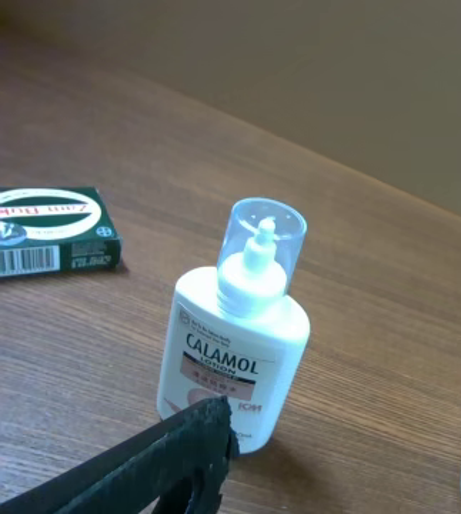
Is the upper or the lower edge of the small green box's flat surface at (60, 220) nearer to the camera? lower
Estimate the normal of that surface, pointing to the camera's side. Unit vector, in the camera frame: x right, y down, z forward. (0.15, -0.76, -0.63)
